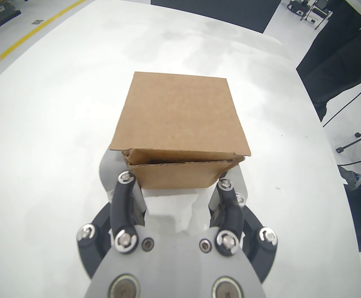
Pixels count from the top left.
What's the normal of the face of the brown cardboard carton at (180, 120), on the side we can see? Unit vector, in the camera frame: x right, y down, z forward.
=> x=0.07, y=-0.51, z=-0.85
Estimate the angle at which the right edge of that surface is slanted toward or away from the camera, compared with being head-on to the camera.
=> 5 degrees away
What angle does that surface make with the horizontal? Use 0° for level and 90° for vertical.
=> 7 degrees
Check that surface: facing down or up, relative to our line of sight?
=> up
